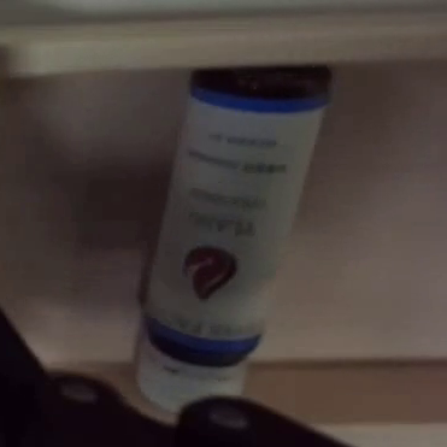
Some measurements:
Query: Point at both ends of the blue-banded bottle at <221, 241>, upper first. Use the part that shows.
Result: <270, 59> and <175, 414>
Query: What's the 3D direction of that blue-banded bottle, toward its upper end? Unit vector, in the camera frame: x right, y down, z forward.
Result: (0.21, -0.90, -0.38)
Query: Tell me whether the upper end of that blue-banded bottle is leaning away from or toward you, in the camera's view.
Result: toward
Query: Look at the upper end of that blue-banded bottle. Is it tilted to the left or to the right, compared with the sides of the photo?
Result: right
